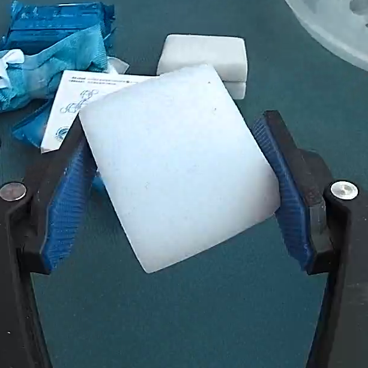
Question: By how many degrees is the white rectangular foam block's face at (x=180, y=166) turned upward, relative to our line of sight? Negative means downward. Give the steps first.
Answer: Normal (right, down, forward): [0.03, -0.17, -0.99]
Result: 12

